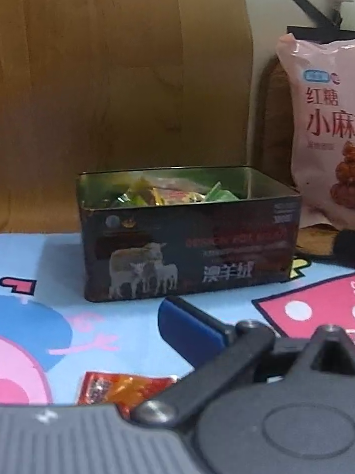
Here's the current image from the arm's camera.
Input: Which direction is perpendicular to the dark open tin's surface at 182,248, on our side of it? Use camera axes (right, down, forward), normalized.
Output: [0.27, 0.38, -0.88]
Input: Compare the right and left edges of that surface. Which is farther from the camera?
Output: Right
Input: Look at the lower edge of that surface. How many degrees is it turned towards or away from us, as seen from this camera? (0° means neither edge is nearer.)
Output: 25° away
